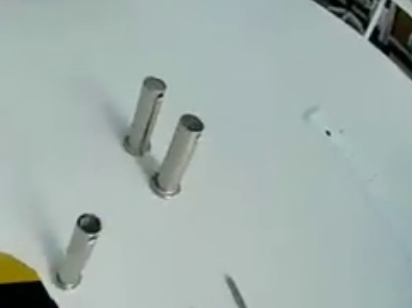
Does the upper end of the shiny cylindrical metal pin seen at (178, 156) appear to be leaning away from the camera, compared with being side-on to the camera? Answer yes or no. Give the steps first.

Ends: upper (194, 115); lower (160, 196)
Axis, lower to upper (right, down, forward): [0.37, -0.73, -0.58]
Result: no

